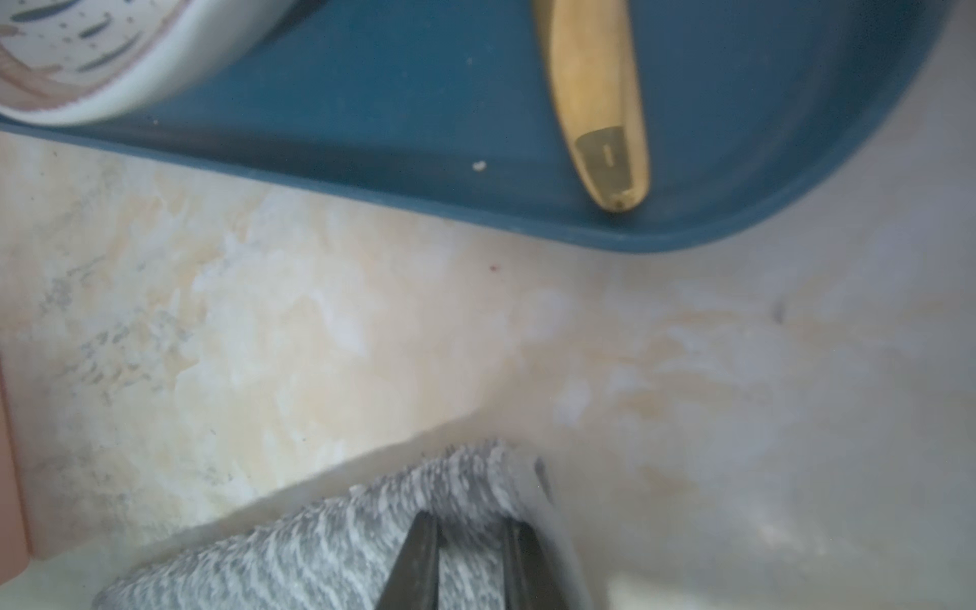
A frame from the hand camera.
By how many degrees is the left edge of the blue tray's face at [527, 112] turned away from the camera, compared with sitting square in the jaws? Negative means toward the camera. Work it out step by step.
Normal (right, down, forward): (-0.35, 0.11, -0.93)
Line between the fingertips: (1.00, 0.01, 0.01)
Result: 21
